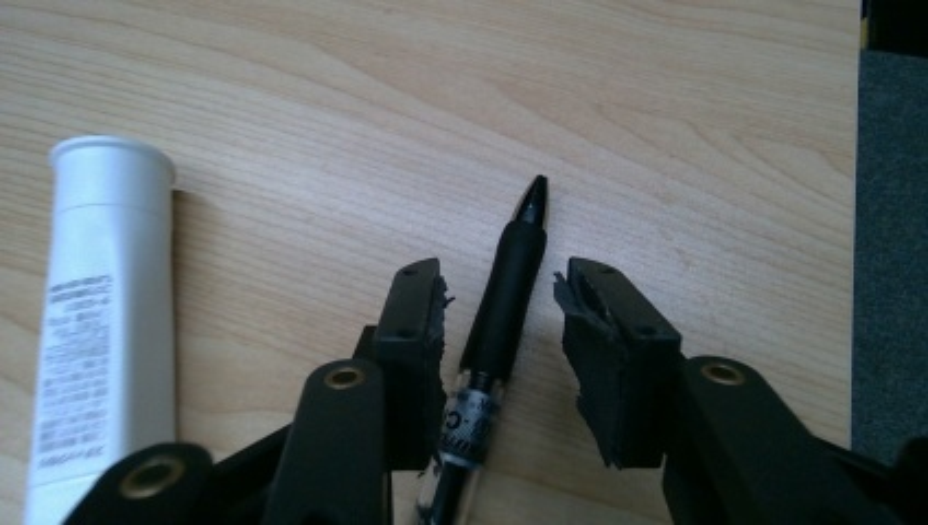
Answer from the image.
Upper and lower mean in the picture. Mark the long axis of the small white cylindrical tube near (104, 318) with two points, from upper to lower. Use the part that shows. (115, 137) and (92, 514)
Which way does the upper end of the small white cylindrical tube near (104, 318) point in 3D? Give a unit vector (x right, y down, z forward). [-0.18, -0.93, 0.31]
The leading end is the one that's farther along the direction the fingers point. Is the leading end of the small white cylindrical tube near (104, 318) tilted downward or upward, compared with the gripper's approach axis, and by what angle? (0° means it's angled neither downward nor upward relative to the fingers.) 53 degrees upward
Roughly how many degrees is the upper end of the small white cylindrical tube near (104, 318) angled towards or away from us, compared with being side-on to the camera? 17 degrees away from us
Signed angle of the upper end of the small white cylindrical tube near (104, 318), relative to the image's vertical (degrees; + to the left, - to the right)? -3
